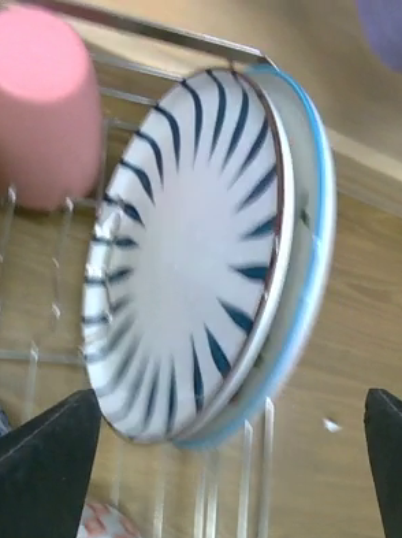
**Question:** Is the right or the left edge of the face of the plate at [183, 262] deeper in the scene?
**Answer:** the left edge

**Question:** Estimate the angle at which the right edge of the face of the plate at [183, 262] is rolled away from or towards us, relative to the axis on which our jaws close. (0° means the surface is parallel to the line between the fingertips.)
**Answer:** towards us by 48 degrees

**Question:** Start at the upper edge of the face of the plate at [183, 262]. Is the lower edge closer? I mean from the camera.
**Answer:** yes

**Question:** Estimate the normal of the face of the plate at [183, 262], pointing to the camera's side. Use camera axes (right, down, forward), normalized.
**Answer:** x=-0.80, y=-0.27, z=-0.53

